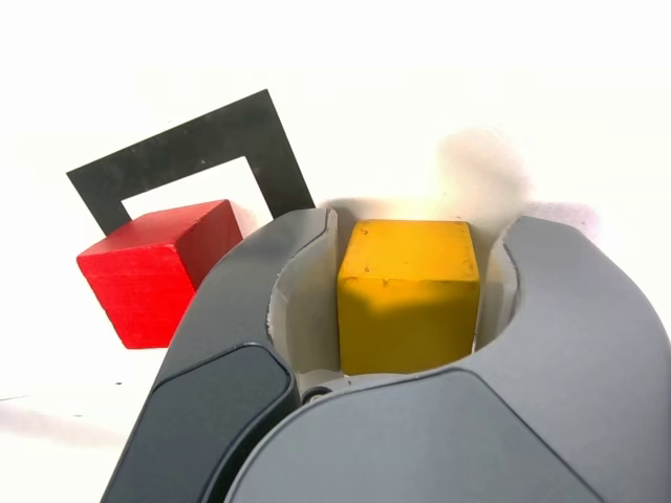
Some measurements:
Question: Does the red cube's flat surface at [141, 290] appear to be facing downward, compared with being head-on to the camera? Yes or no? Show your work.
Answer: Normal (right, down, forward): [-0.20, 0.44, -0.88]
Result: Yes

